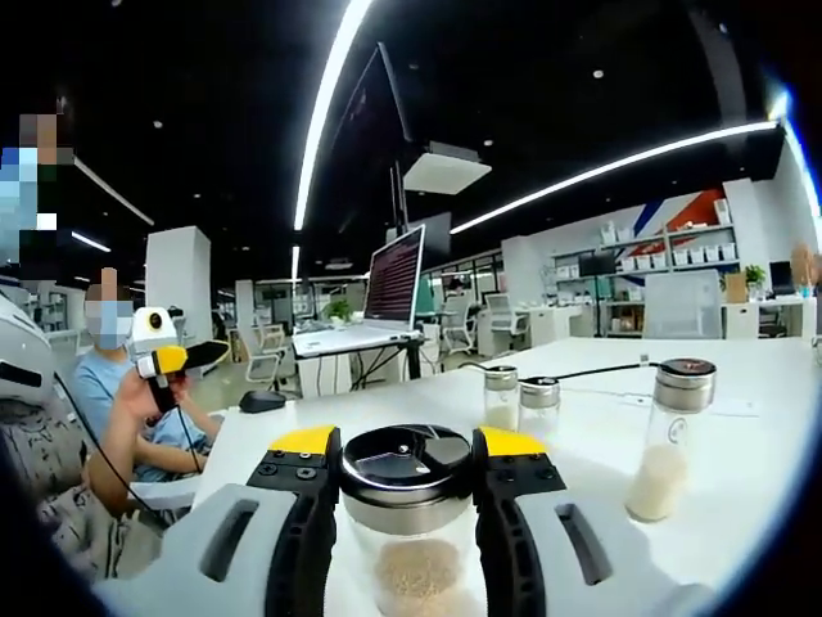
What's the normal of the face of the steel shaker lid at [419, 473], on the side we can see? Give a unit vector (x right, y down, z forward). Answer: [-0.04, -0.99, -0.17]
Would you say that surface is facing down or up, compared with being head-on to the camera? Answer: Up
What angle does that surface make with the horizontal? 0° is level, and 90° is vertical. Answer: 10°
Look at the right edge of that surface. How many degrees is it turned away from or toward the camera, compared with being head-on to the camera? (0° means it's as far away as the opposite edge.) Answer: Toward by 2°
